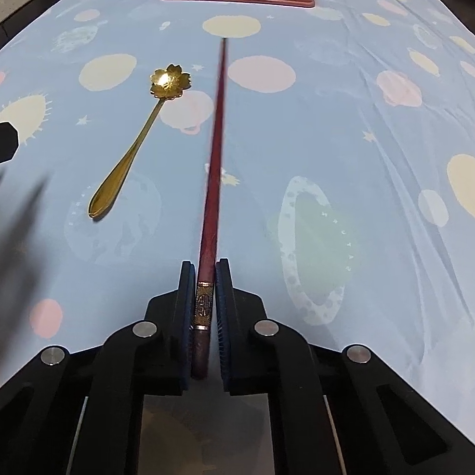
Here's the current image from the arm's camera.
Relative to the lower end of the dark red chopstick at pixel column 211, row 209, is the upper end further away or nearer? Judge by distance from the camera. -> further away
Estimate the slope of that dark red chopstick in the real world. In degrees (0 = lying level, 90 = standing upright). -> 2 deg
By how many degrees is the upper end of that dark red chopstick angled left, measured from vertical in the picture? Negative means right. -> -5
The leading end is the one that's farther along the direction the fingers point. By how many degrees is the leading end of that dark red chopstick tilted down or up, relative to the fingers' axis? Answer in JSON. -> {"direction": "up", "degrees": 42}
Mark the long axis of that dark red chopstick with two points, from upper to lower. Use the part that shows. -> column 224, row 38 and column 197, row 379
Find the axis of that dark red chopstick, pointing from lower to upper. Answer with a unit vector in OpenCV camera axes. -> [0.03, -0.90, 0.43]
